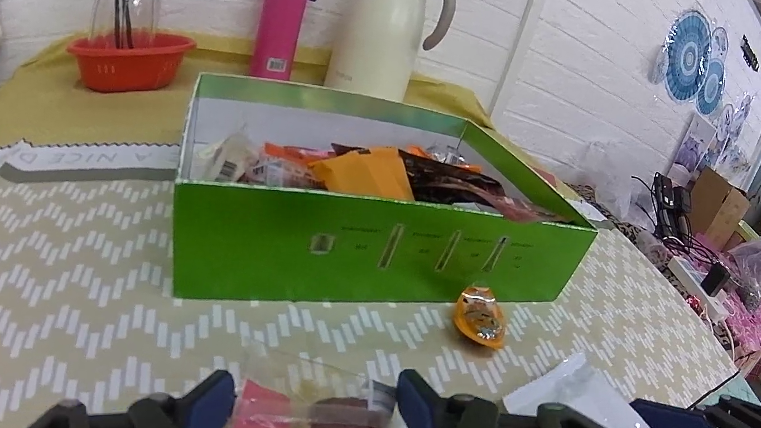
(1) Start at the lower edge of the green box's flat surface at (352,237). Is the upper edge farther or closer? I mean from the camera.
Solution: closer
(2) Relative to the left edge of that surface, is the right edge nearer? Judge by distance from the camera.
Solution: no
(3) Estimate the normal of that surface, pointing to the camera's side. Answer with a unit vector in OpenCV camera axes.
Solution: x=0.30, y=0.55, z=-0.78
